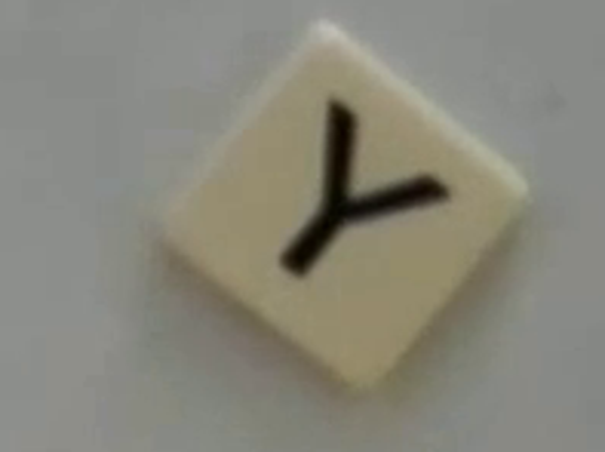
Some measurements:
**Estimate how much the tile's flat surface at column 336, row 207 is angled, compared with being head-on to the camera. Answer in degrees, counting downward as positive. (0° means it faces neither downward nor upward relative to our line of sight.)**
5

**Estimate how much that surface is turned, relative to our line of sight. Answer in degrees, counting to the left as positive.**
2

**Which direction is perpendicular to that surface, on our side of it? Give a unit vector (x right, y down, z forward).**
(-0.05, 0.10, -0.99)

